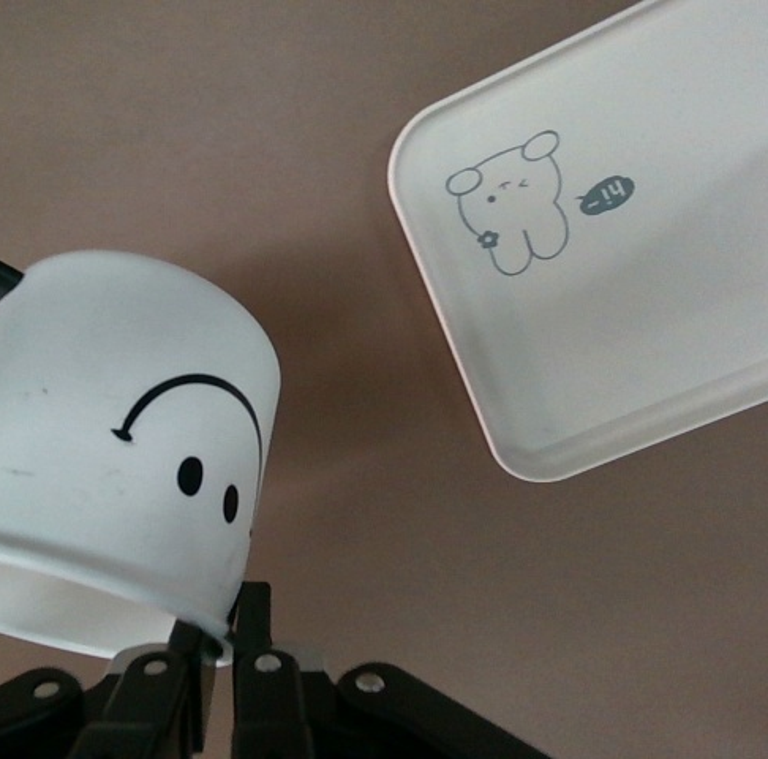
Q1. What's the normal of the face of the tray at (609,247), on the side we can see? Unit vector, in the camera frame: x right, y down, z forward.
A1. x=0.15, y=0.29, z=-0.94

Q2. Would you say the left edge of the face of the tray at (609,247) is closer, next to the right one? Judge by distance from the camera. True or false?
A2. True.

